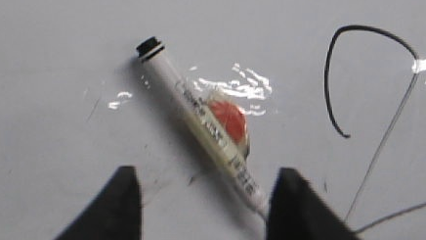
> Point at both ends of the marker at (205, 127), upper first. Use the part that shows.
(144, 41) and (269, 217)
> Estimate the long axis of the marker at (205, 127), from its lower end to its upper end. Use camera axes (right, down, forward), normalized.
[-0.57, -0.80, -0.21]
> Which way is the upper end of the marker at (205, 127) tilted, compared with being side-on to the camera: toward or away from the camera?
Toward the camera.
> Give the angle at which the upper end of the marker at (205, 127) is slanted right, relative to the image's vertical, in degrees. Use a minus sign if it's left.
-35
